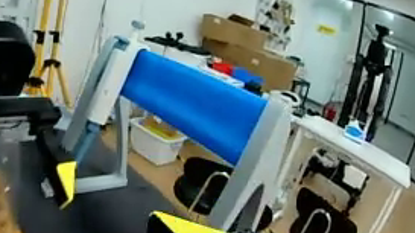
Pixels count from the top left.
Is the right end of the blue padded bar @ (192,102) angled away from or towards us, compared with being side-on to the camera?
towards

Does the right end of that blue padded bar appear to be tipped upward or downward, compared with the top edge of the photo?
down

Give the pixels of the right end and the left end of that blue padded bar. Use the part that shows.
(251,136) and (131,69)

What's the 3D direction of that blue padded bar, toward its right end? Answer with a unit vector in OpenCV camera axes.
[0.72, 0.40, -0.56]

